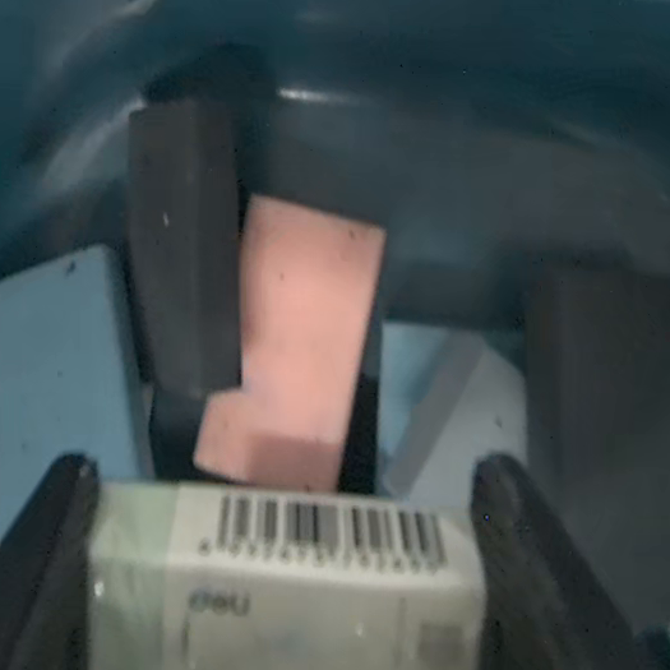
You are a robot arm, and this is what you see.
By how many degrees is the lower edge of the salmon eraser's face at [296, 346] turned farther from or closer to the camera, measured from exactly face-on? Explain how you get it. Normal (right, down, forward): [-0.06, 0.18, -0.98]
Result: 11° farther from the camera.
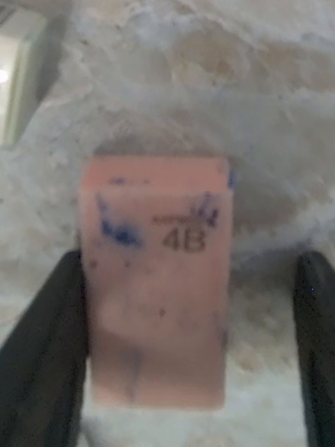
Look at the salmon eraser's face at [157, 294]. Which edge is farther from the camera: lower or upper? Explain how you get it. Normal (right, down, forward): [-0.07, 0.61, -0.79]
Result: The lower edge.
